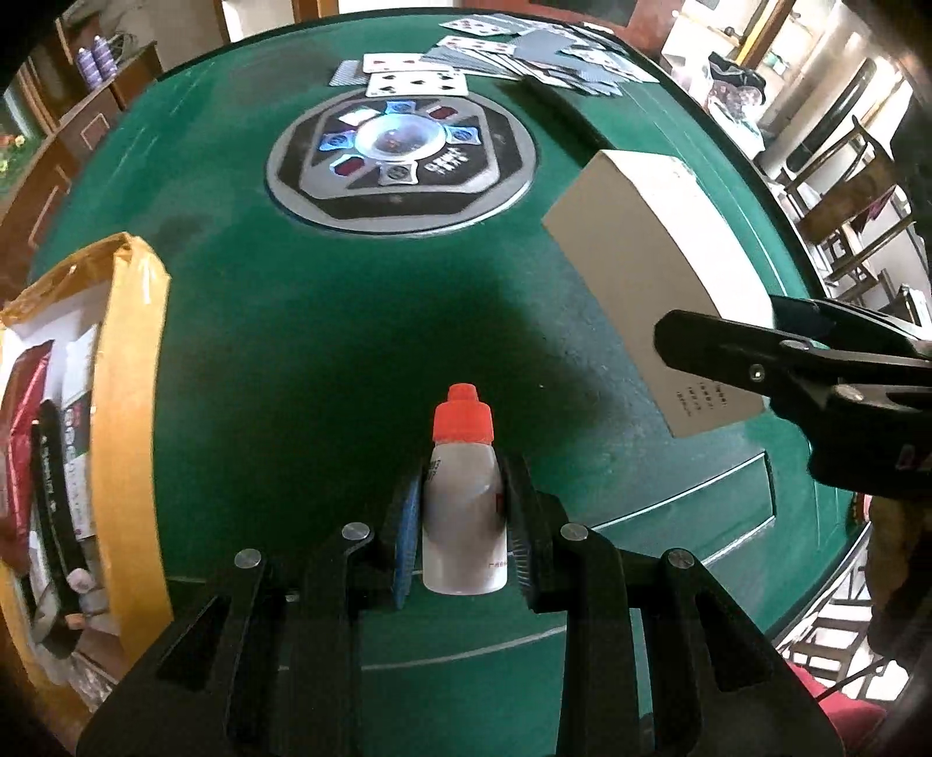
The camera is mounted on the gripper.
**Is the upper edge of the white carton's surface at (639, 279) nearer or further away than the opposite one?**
Nearer

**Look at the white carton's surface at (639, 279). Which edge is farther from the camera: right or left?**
Left

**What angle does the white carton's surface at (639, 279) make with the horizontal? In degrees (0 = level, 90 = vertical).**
79°

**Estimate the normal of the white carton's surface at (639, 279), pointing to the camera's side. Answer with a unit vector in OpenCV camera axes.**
x=-0.80, y=0.42, z=-0.43

